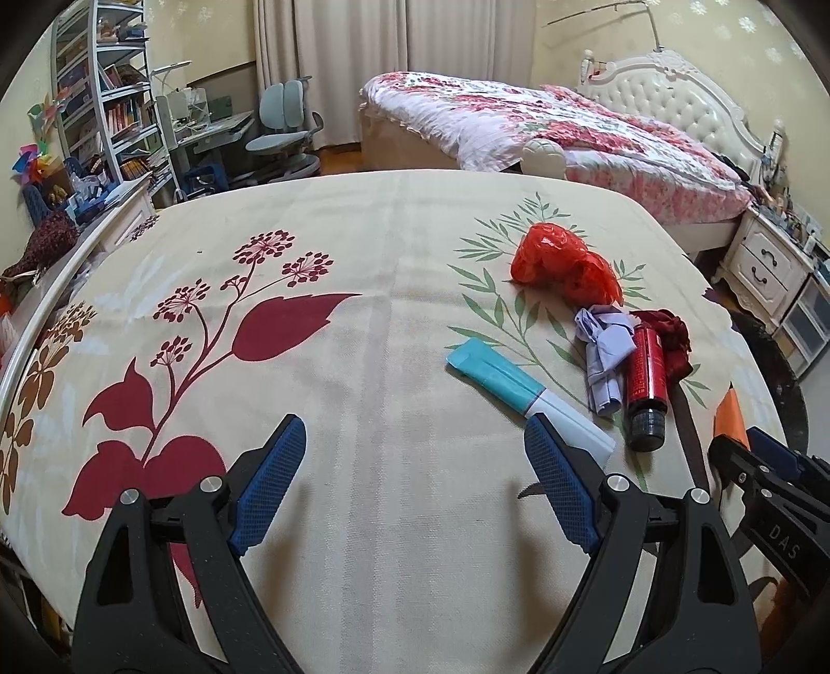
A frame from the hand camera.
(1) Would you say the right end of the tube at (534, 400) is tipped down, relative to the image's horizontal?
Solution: yes
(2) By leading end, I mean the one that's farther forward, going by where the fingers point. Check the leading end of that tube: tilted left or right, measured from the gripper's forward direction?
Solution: left
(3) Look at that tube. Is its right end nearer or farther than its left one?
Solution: nearer
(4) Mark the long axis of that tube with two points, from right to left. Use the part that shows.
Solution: (613, 453) and (454, 346)
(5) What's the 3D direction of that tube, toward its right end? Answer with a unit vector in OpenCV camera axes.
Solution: [0.69, 0.48, -0.55]
